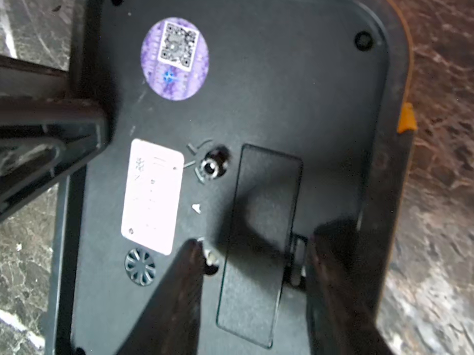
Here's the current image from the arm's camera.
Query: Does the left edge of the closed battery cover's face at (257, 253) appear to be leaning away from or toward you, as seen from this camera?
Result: away
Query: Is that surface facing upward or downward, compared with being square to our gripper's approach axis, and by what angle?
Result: 21 degrees up
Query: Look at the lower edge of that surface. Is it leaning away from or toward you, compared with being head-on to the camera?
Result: away
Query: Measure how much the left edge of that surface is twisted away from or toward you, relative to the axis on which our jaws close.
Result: 17 degrees away
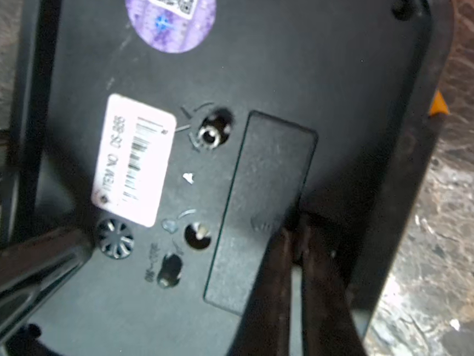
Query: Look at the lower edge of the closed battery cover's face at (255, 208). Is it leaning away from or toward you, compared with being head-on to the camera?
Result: away
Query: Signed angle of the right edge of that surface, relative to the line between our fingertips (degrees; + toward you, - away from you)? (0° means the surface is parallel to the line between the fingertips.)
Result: 8
